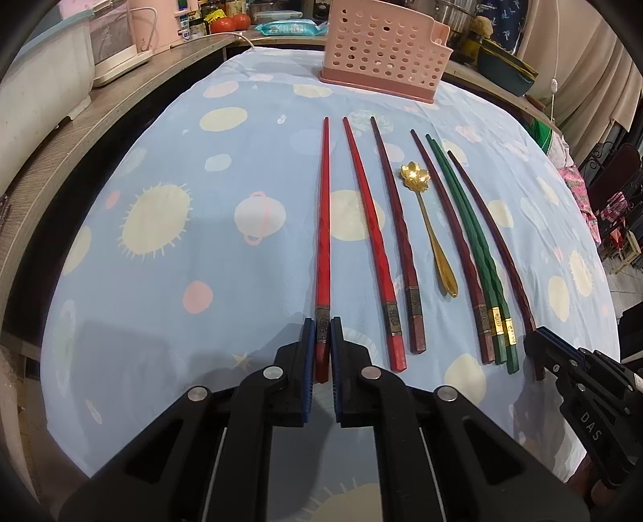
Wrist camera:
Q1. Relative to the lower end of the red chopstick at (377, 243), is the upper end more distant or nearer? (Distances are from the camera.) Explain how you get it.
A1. Ends: upper (344, 117); lower (399, 371)
Axis, lower to upper (right, down, forward): [-0.07, -0.88, 0.47]
Result: more distant

